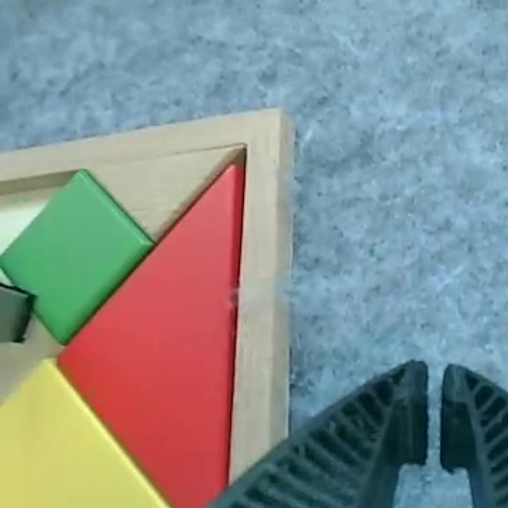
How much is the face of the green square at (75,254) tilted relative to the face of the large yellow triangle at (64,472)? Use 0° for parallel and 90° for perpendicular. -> 1 deg.
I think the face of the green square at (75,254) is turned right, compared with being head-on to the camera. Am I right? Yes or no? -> No.
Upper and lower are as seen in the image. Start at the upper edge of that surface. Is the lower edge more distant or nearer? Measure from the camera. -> Nearer.
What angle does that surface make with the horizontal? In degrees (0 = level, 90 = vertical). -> 1 deg.
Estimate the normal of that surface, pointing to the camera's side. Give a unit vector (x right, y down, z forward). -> (-0.49, -0.25, -0.83)
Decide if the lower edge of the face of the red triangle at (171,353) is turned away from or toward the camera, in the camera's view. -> Toward.
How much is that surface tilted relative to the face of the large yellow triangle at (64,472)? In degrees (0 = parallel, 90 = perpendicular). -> 1 deg.
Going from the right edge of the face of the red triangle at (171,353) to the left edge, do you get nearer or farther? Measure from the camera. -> Farther.
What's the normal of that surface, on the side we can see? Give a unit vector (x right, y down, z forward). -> (-0.49, -0.27, -0.83)
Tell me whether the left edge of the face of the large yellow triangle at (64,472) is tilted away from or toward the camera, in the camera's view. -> Away.
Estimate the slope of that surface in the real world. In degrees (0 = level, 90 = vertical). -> 1 deg.
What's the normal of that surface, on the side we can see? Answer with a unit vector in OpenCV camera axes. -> (-0.51, -0.25, -0.83)
